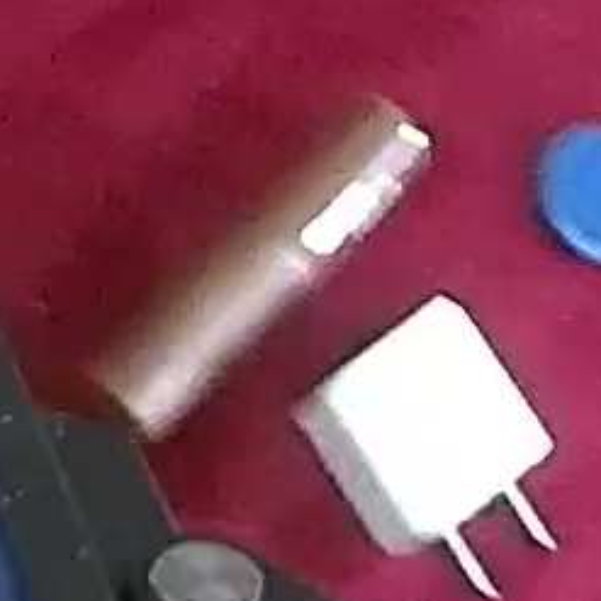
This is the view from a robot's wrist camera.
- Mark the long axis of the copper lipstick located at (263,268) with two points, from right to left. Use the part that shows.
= (411,119) and (108,412)
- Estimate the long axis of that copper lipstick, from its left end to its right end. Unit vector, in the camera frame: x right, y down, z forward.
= [0.66, -0.64, 0.40]
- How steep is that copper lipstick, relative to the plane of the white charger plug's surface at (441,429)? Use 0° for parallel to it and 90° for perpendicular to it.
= 7 degrees
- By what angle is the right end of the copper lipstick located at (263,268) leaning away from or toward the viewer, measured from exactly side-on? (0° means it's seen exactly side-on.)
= away by 24 degrees
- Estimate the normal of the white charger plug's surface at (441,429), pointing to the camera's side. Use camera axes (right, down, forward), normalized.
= [0.25, -0.14, -0.96]
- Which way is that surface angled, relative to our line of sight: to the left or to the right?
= right
